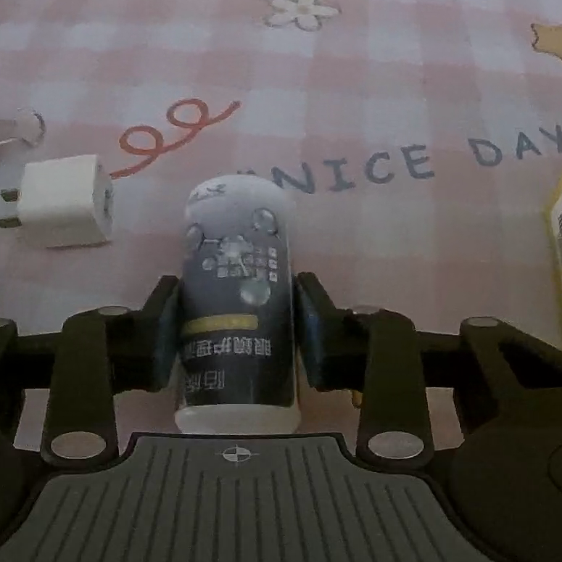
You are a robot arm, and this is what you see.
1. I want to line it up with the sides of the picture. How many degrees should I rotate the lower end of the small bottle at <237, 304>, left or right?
turn it 1° left
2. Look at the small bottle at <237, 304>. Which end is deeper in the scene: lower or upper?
the upper end
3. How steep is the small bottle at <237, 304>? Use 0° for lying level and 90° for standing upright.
0°
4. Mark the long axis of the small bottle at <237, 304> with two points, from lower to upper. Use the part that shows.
<240, 435> and <235, 173>
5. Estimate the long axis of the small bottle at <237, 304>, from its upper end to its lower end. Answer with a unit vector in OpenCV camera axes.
(0.06, 0.89, -0.45)
